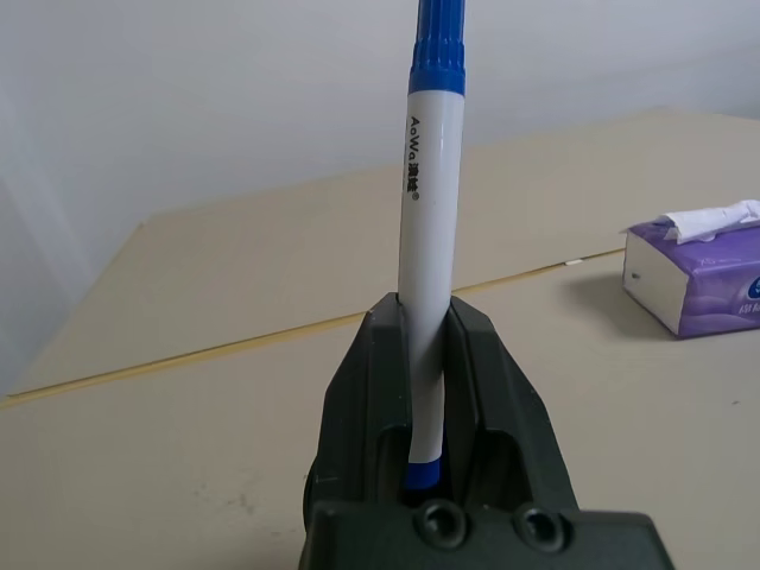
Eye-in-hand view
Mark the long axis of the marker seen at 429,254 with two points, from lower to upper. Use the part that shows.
422,490 and 436,0
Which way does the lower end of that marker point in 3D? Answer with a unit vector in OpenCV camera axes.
[-0.01, 0.99, 0.14]
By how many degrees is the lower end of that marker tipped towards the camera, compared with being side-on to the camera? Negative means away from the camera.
-5
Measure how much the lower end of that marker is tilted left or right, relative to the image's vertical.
left by 2 degrees
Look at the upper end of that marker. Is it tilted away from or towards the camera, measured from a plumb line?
away
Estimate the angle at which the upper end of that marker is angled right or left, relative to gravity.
right by 9 degrees
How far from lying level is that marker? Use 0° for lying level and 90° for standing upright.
67 degrees
